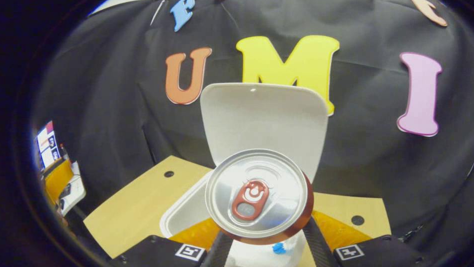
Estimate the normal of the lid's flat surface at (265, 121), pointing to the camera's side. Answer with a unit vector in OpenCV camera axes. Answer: x=-0.46, y=0.45, z=-0.77
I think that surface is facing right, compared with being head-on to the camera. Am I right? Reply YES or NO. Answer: NO
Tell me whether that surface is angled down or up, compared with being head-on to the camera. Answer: down
